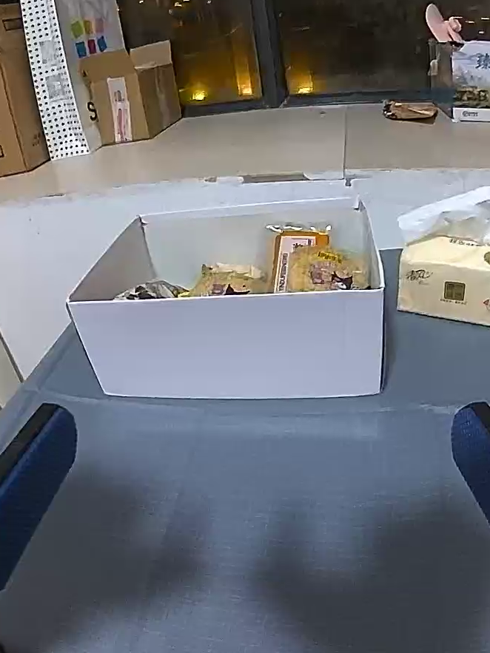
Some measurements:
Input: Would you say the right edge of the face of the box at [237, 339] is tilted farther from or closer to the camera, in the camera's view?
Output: Closer
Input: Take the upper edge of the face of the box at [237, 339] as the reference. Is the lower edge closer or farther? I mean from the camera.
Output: Farther
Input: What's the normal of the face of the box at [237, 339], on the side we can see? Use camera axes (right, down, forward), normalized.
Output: [-0.13, 0.61, -0.78]
